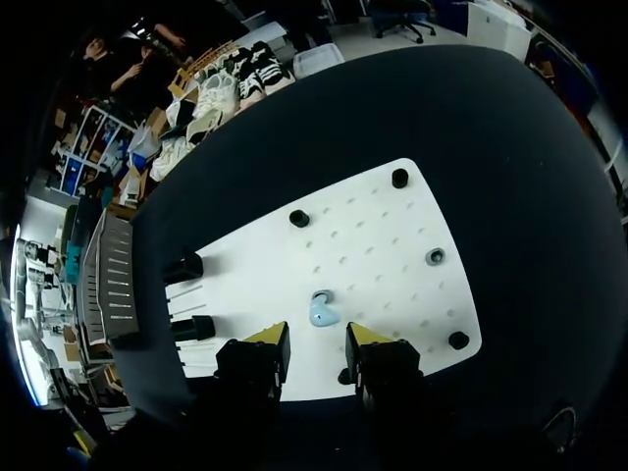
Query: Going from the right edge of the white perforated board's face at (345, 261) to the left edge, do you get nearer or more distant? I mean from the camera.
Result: More distant.
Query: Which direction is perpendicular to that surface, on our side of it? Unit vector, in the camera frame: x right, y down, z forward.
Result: [-0.33, -0.22, -0.92]
